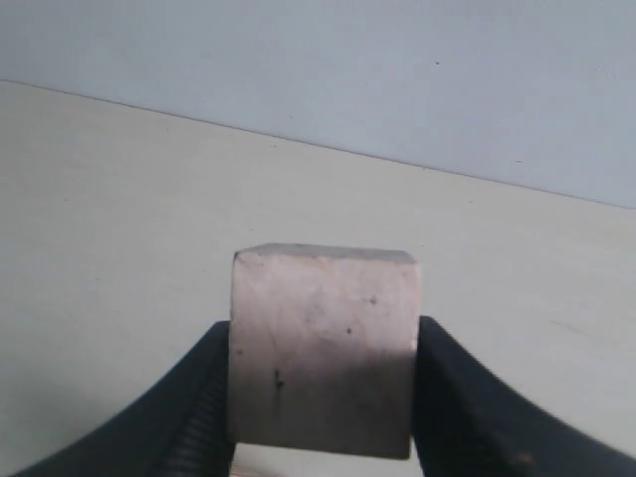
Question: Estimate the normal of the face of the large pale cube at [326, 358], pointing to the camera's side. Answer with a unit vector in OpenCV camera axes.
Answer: x=-0.07, y=0.08, z=-0.99

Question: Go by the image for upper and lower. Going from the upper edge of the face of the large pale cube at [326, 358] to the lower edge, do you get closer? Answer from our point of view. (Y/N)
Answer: N

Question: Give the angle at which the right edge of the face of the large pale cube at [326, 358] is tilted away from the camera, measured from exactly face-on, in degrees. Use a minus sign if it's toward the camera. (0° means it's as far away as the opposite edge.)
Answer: -3

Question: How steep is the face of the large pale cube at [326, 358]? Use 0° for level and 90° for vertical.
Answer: 29°.

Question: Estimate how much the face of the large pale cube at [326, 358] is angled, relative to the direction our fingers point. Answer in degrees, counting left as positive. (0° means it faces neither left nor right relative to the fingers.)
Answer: 6

